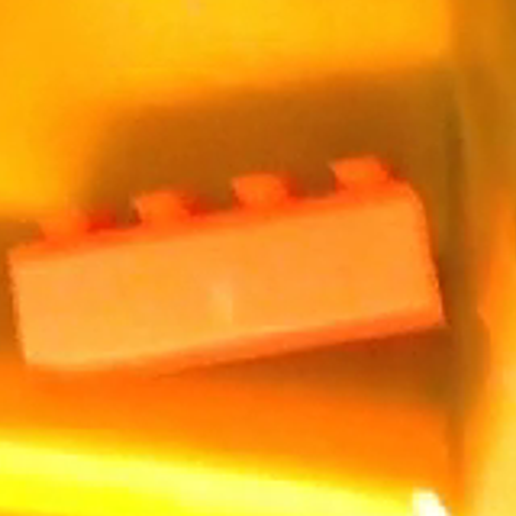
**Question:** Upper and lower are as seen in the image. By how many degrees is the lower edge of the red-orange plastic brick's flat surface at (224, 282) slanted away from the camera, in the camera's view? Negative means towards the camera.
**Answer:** 4

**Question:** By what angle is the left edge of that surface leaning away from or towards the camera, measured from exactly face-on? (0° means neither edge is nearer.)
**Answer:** 7 degrees away

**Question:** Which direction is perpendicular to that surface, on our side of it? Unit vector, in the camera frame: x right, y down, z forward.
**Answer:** [-0.10, 0.05, -0.99]

